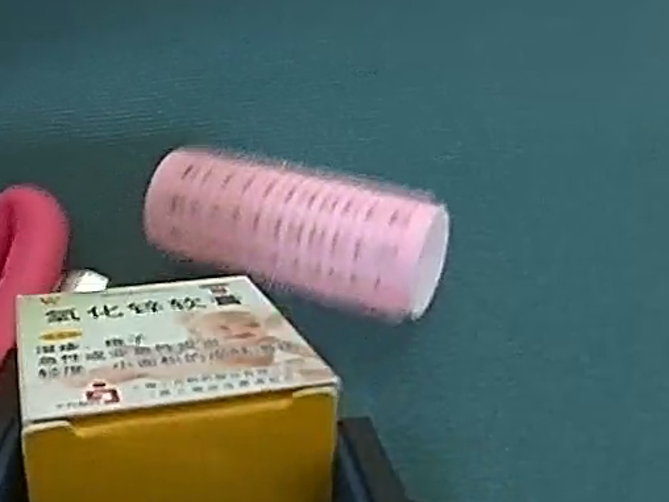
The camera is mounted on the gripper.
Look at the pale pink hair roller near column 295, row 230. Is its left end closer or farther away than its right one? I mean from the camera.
Farther away
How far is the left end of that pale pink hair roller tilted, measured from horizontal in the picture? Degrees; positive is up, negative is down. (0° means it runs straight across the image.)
15
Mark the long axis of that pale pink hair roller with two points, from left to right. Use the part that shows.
column 147, row 190 and column 442, row 270
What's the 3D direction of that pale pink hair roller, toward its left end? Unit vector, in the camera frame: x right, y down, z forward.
x=-0.90, y=-0.25, z=0.35
